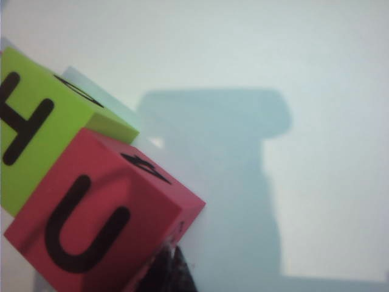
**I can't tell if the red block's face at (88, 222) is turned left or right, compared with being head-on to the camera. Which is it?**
left

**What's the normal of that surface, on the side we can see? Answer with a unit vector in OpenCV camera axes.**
[-0.13, -0.14, -0.98]

